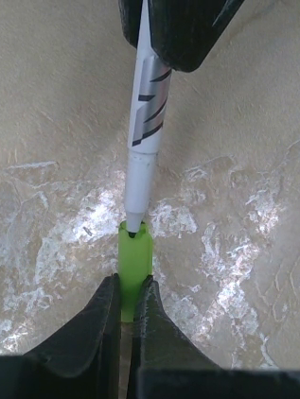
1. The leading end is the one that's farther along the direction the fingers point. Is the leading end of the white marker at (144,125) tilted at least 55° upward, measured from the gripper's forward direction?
Yes.
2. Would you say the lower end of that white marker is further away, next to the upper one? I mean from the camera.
Yes.
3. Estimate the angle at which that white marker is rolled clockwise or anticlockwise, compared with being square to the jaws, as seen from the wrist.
4° clockwise.
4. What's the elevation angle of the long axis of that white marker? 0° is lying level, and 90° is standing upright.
40°.
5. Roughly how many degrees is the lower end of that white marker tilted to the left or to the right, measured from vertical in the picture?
4° left.
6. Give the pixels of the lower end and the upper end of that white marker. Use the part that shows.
(136,233) and (154,1)
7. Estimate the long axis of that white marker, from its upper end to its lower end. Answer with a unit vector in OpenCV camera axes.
(-0.08, 0.88, 0.47)
